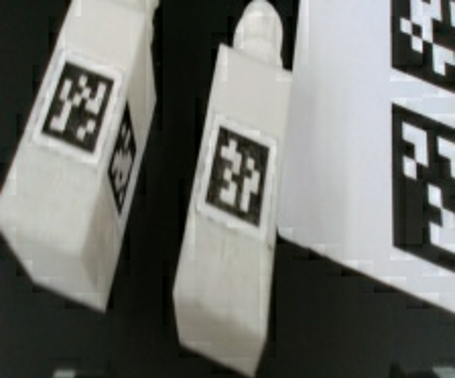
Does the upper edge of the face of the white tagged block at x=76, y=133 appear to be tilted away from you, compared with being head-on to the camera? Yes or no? Yes.
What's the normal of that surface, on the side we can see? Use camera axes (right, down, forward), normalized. x=0.07, y=-0.51, z=-0.86
